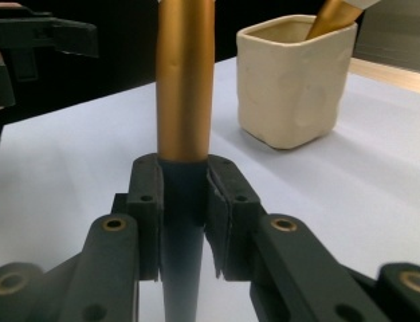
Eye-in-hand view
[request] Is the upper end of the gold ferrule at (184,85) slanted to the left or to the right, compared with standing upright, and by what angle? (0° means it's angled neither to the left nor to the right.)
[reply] 9 deg right
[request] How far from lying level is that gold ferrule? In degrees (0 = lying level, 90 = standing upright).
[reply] 71 deg
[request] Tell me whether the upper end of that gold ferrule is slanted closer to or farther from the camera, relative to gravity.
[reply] farther
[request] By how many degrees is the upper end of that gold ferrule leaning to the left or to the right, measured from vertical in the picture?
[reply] 1 deg right
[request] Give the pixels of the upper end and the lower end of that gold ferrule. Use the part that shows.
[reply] (186,0) and (183,161)
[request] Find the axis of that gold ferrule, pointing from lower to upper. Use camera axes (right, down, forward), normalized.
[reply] [0.05, -0.94, -0.33]
